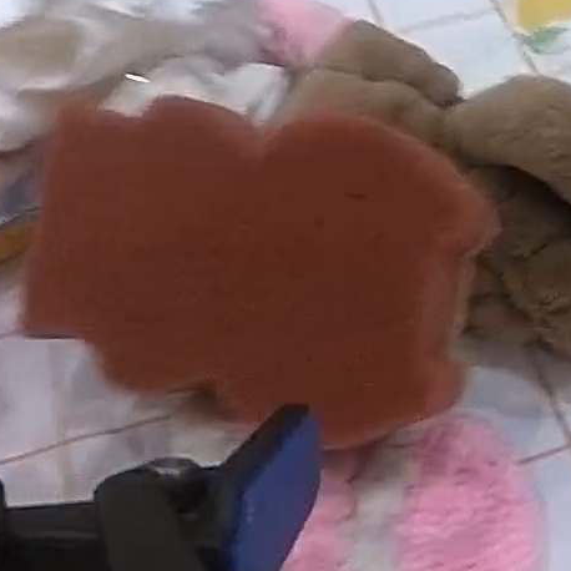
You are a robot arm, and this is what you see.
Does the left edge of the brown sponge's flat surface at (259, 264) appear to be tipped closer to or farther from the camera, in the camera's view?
farther
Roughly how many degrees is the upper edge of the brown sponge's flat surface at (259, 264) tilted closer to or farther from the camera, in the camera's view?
closer by 8 degrees
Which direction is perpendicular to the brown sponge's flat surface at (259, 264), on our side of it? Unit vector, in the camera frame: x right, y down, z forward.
x=-0.44, y=0.14, z=-0.89
